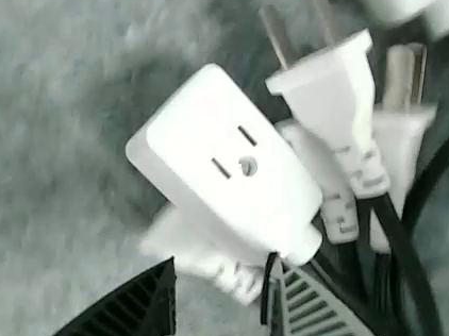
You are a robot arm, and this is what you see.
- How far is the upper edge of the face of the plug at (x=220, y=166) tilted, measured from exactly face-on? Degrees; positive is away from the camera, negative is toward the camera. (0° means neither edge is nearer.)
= 3
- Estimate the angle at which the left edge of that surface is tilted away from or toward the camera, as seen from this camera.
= toward by 27°
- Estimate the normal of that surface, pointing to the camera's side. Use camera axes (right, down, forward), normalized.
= [0.47, -0.04, -0.88]
